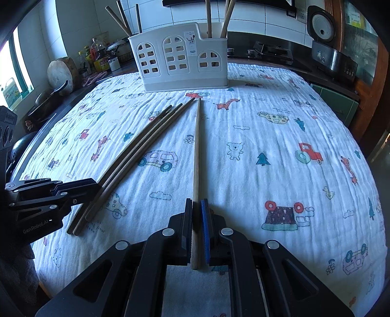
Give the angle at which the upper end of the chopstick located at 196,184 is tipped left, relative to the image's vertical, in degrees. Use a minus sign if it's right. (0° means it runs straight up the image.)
-1
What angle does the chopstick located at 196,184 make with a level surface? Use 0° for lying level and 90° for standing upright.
1°.
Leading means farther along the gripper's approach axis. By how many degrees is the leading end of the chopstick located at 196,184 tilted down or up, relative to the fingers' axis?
38° up.
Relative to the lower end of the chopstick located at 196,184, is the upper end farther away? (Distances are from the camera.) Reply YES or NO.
YES
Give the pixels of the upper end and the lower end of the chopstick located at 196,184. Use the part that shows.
197,98 and 194,269
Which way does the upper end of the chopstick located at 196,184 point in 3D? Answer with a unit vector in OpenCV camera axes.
x=0.02, y=-0.77, z=0.64
